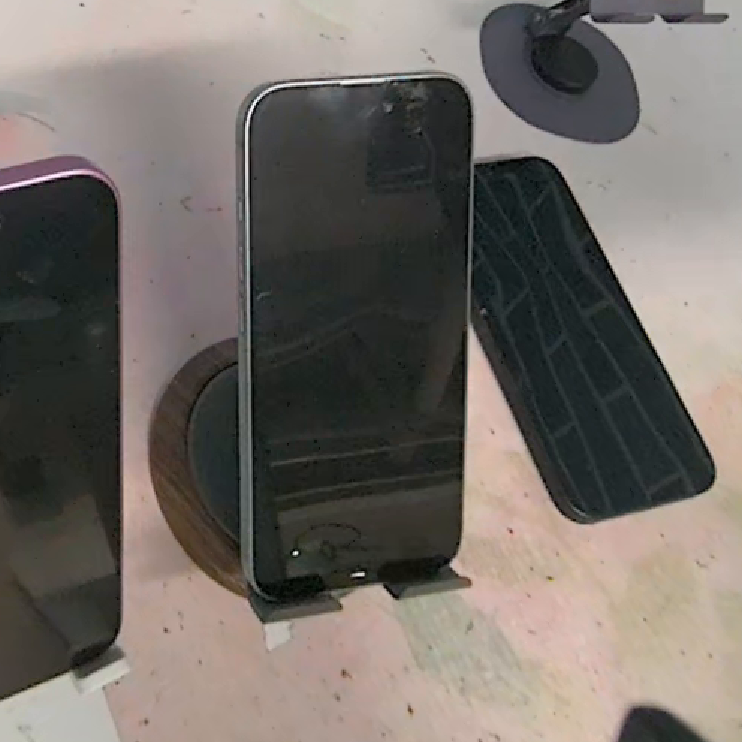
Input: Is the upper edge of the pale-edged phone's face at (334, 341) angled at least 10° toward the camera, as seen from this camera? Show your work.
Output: Normal (right, down, forward): (0.44, 0.34, -0.83)
Result: yep
